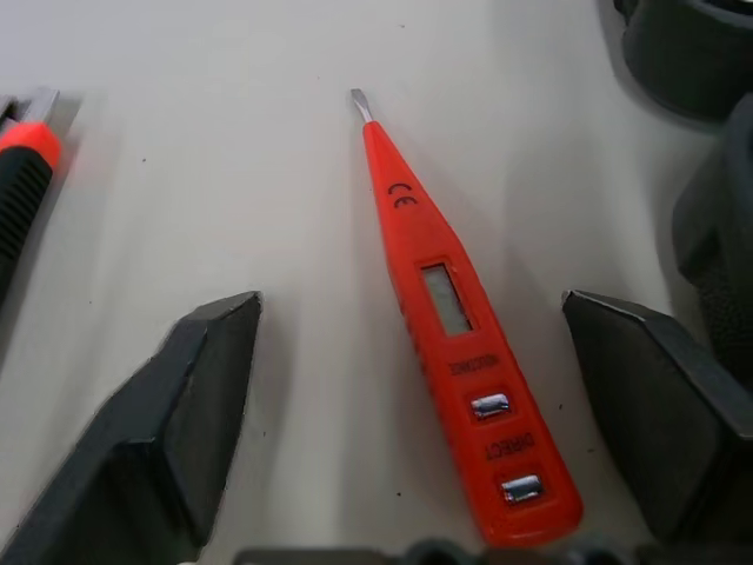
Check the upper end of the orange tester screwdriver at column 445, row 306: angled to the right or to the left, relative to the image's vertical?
Left

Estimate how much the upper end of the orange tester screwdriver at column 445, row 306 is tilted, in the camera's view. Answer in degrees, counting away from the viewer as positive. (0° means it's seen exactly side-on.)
33

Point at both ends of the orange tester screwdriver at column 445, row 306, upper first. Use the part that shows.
column 357, row 88 and column 540, row 544

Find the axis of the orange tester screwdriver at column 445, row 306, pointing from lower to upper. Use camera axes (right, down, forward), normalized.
x=-0.26, y=-0.81, z=0.52

